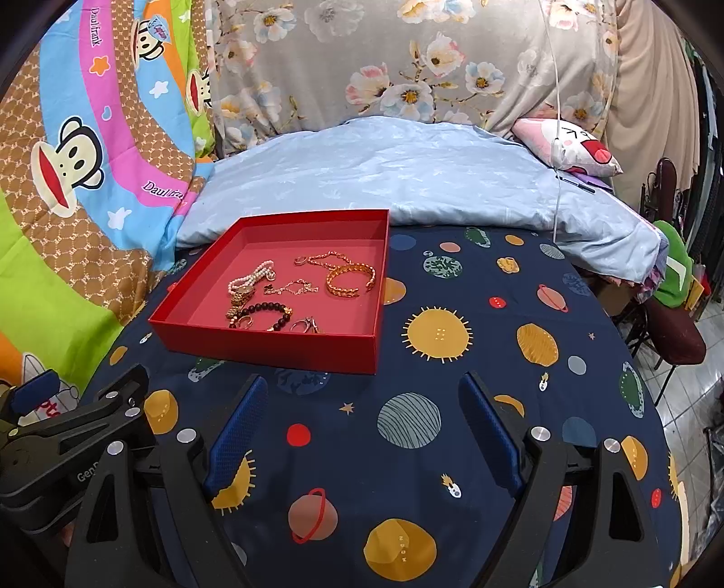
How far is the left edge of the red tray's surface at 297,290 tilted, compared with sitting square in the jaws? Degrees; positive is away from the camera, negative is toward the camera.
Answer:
4
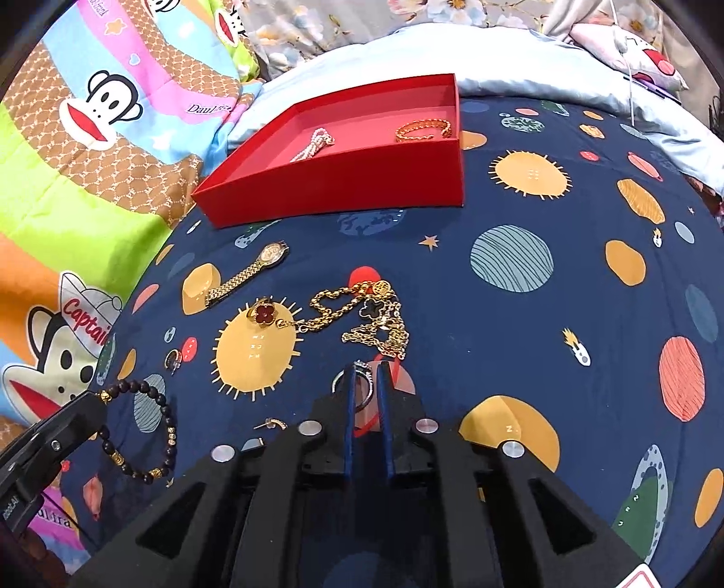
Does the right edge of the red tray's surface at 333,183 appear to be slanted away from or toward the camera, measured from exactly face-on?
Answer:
Toward
